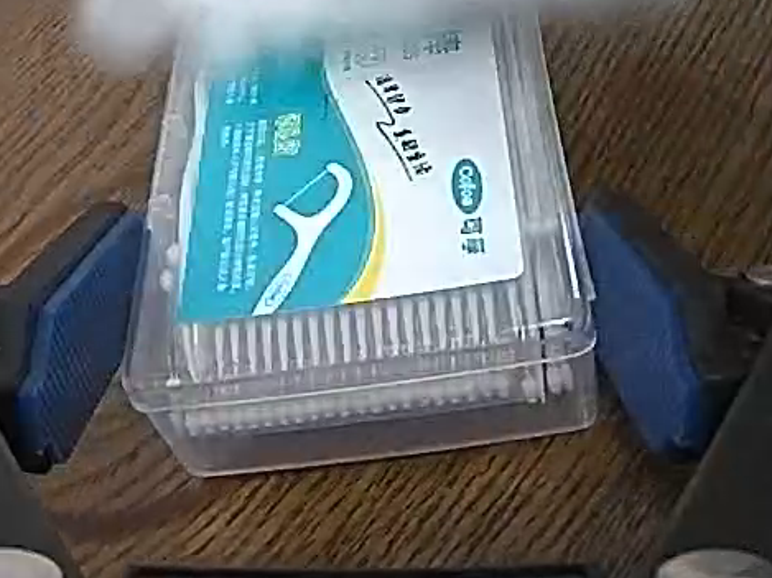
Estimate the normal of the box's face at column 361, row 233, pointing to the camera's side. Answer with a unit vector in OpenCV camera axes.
x=-0.15, y=-0.58, z=-0.80
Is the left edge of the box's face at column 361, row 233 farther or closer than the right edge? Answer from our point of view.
farther
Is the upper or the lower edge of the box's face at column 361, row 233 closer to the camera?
lower
